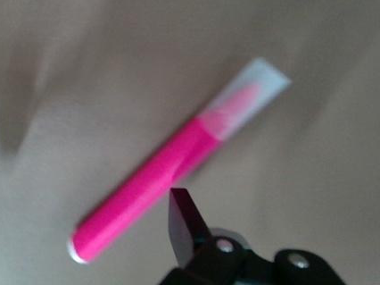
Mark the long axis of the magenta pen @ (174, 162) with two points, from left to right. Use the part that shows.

(71, 256) and (275, 67)

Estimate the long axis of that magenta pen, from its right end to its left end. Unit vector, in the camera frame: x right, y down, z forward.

x=-0.71, y=0.68, z=0.19

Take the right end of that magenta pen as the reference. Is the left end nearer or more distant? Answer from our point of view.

more distant

